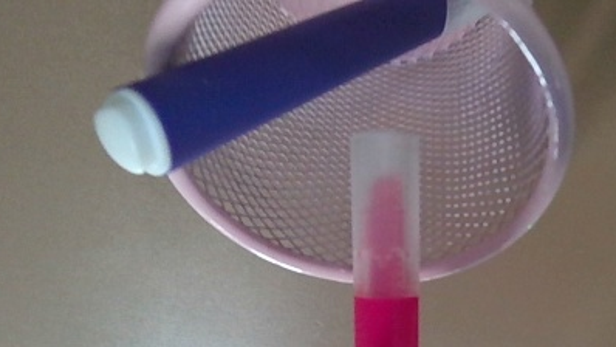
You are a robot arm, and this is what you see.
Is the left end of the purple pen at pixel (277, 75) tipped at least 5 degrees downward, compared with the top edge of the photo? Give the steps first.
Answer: Ends: left (103, 146); right (448, 6)
Result: yes
